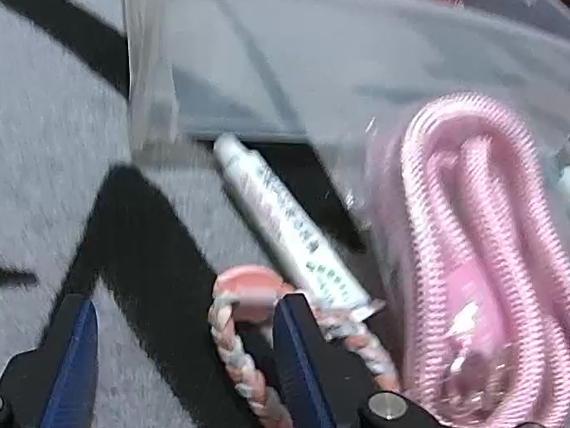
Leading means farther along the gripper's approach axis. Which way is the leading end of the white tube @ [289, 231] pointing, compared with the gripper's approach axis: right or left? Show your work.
Ends: upper [217, 137]; lower [359, 325]
Axis, lower to upper (right, down, forward): x=-0.57, y=-0.73, z=0.38
Fingers: x=-0.19, y=-0.33, z=0.93
Result: Left.
